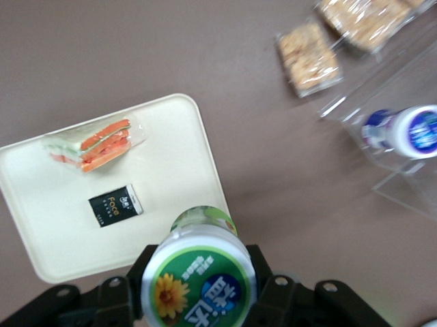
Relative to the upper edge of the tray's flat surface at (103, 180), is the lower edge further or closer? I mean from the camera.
Further

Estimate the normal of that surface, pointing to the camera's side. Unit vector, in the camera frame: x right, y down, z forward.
(-0.06, 0.15, -0.99)

